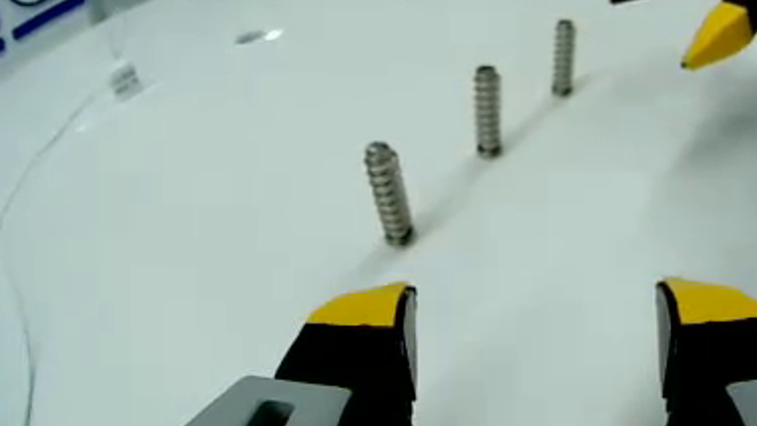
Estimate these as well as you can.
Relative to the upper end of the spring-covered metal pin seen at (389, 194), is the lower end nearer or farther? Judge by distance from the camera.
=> Farther.
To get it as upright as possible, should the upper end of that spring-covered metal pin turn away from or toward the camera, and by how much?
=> 0°.
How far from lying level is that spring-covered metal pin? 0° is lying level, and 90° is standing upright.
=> 89°.
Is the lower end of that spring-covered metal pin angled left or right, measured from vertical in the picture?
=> Right.
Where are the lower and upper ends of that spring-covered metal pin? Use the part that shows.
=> (403, 246) and (377, 142)
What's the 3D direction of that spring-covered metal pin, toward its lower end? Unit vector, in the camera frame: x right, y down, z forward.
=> x=0.19, y=0.68, z=0.71
